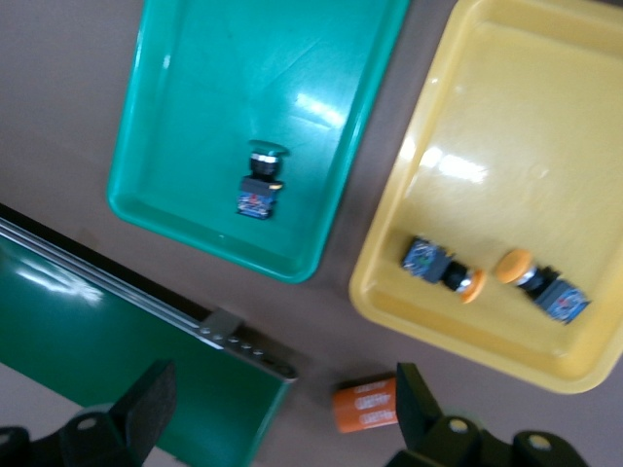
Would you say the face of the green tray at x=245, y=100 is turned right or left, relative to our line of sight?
left
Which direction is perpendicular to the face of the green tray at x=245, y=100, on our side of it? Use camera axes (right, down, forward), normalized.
[-0.18, 0.18, -0.97]
